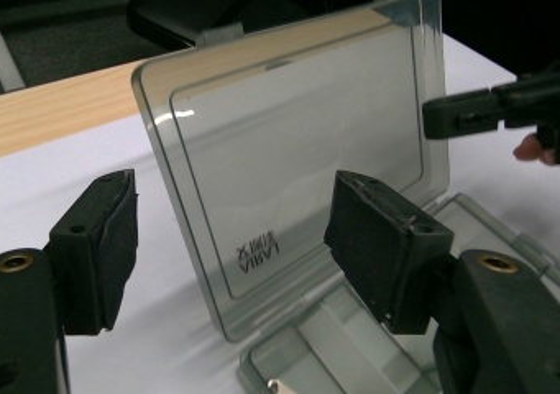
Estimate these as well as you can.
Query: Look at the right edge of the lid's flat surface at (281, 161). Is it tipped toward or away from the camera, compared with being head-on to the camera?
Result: away
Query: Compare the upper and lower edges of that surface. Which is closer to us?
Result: upper
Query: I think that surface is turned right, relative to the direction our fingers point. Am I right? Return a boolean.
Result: true
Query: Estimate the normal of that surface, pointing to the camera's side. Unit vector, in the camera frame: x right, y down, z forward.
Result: x=0.68, y=0.18, z=-0.71
